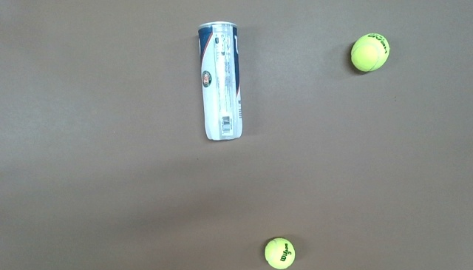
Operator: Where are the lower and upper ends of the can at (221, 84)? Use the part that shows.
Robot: (226, 139) and (215, 22)
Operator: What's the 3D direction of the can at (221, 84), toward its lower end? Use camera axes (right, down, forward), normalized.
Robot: (0.09, 0.99, 0.12)
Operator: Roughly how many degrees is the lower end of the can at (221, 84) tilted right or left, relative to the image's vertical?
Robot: Right by 6 degrees.
